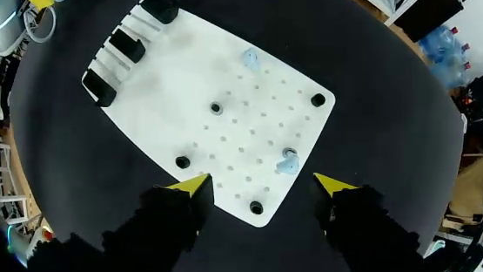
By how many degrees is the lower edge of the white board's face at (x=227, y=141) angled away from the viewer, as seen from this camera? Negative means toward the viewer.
-2
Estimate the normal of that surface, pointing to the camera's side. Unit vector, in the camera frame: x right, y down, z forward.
(-0.01, -0.06, -1.00)
